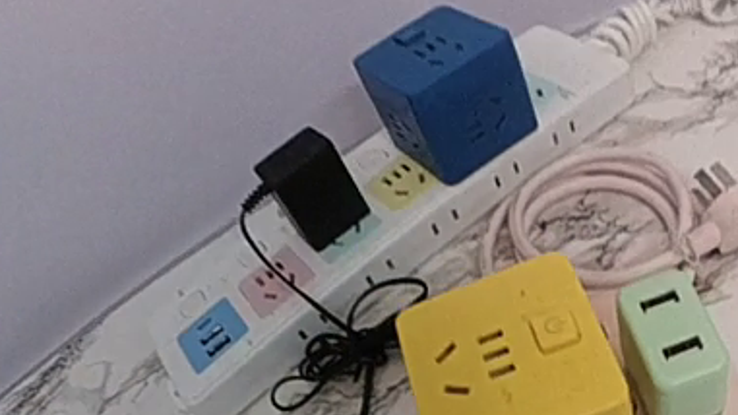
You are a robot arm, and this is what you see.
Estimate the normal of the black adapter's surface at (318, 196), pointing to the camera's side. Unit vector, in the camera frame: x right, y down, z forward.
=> (0.46, 0.43, -0.78)
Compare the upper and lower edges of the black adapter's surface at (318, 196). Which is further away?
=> the lower edge
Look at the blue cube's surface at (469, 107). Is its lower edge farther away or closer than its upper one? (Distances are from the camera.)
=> farther away
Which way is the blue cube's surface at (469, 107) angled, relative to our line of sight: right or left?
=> right
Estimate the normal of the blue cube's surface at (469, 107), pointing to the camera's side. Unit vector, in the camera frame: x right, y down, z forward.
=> (0.44, 0.47, -0.77)
